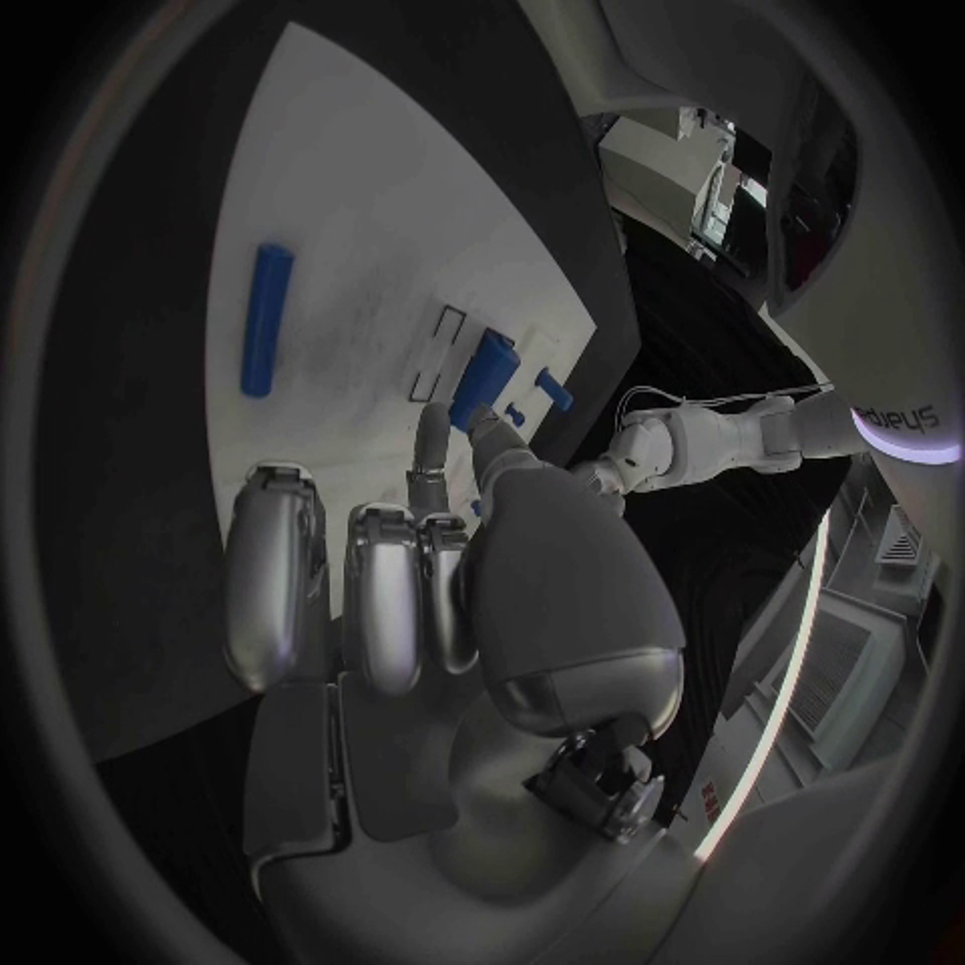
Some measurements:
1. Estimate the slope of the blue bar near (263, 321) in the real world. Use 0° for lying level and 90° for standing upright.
1 deg.
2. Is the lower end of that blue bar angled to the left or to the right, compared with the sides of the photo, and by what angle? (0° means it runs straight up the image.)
To the left by 8 deg.
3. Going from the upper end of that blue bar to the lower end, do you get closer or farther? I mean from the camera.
Farther.
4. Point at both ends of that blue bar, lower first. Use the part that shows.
(255, 397) and (277, 245)
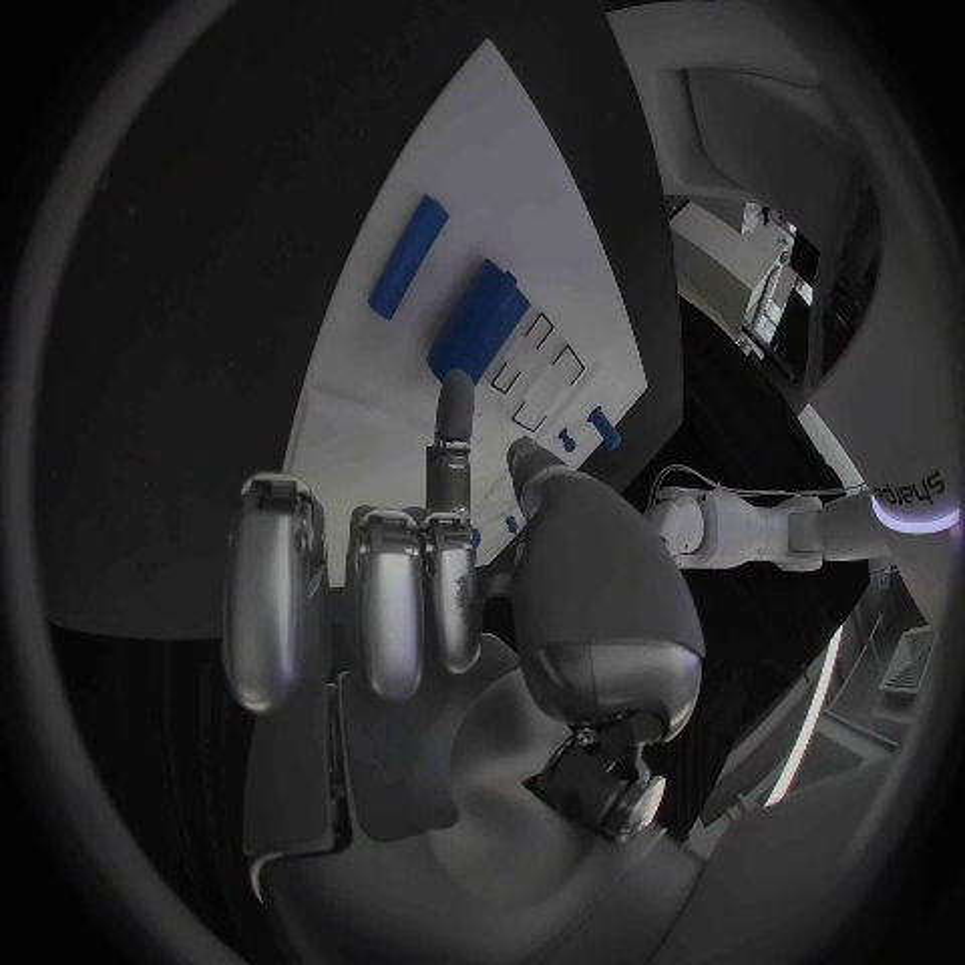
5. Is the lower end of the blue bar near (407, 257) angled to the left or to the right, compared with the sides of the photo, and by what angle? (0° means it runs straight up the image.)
To the left by 28 deg.
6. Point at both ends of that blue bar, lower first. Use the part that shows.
(379, 313) and (438, 203)
